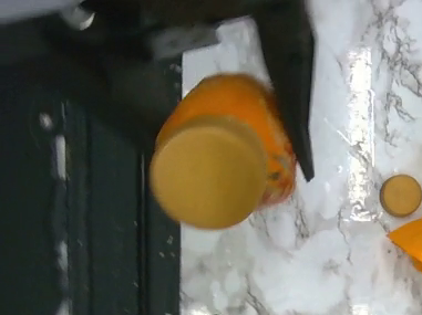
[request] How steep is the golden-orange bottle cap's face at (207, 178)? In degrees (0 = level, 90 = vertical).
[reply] 22°
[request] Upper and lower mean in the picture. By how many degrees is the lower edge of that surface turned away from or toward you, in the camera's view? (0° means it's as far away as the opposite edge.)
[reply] 13° away
